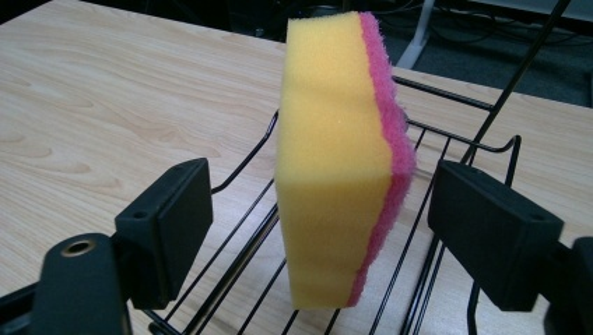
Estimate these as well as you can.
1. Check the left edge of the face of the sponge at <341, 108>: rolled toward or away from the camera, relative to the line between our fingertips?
Away from the camera
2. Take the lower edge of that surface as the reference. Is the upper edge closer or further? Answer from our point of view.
Further
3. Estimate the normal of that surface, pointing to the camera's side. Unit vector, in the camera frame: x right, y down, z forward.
(-0.14, -0.61, -0.78)
